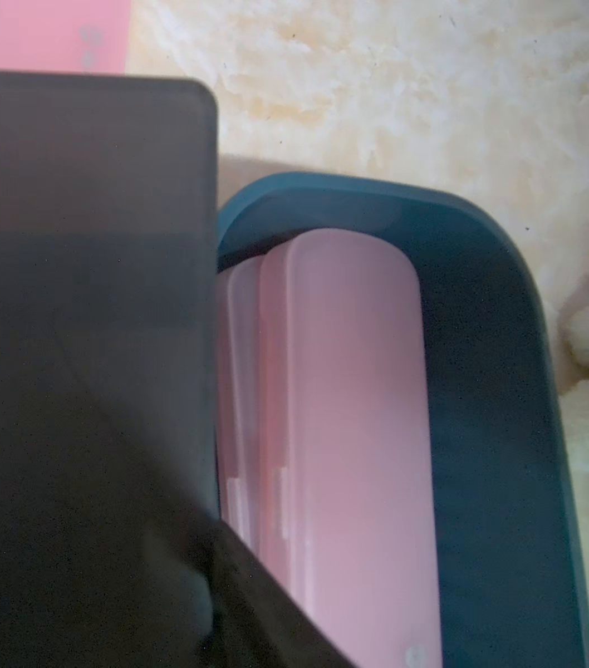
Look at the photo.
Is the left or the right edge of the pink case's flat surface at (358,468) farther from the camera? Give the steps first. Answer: Normal (right, down, forward): x=0.70, y=-0.08, z=-0.71
Result: The right edge
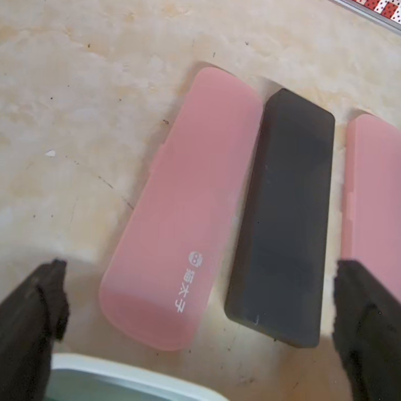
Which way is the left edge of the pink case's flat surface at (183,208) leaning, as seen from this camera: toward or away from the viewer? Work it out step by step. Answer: Normal (right, down, forward): x=0.35, y=-0.21, z=-0.91
Result: Toward the viewer
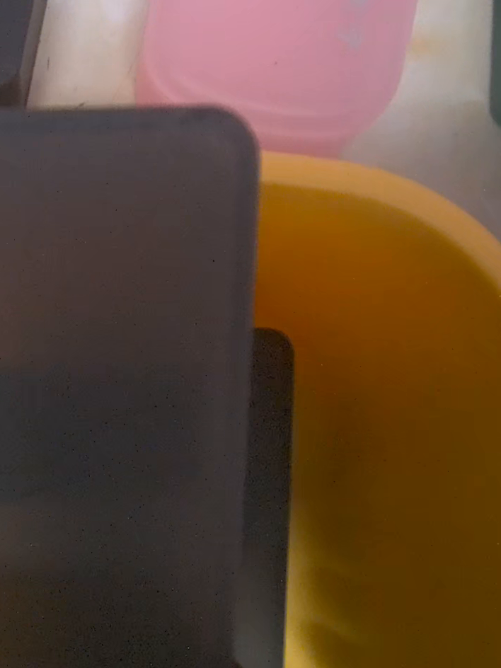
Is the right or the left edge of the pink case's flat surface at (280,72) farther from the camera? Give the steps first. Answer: Normal (right, down, forward): x=0.41, y=-0.17, z=-0.90
Result: The right edge
